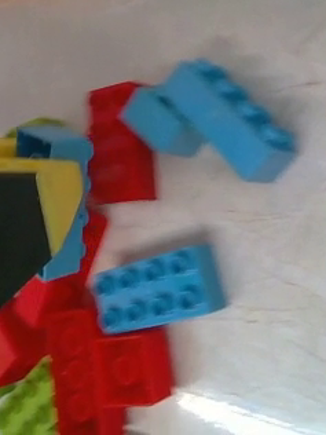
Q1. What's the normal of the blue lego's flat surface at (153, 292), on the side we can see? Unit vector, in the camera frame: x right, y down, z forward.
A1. [-0.54, -0.01, -0.84]

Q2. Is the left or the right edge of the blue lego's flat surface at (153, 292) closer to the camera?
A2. Right.

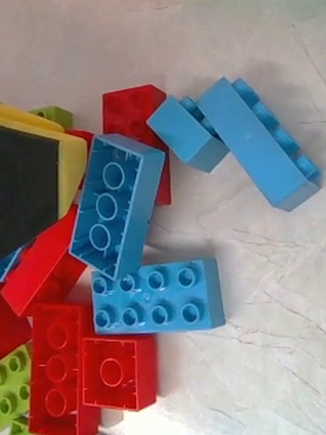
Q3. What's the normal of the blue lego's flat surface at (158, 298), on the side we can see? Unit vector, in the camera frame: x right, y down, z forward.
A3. [-0.42, -0.07, -0.91]

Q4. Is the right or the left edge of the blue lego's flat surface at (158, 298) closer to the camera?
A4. Right.

